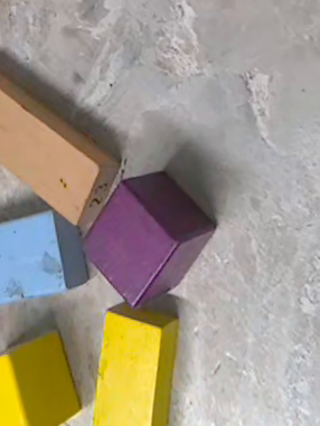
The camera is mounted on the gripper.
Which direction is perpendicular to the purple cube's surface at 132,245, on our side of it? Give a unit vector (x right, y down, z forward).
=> [-0.41, 0.22, -0.89]
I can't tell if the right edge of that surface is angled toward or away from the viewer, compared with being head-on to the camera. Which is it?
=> toward
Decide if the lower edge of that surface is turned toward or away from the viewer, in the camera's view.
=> away
